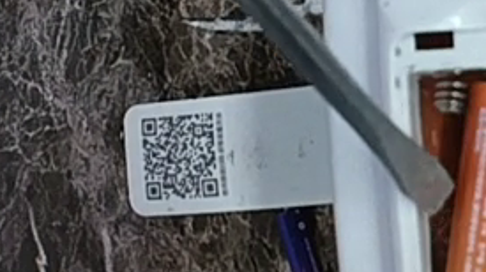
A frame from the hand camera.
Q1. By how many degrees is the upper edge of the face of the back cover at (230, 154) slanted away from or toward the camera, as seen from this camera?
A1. 0°.

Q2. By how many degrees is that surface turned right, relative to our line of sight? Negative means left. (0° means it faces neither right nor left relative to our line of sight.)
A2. -20

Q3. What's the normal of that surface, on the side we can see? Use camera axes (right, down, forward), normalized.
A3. (-0.32, -0.04, -0.95)

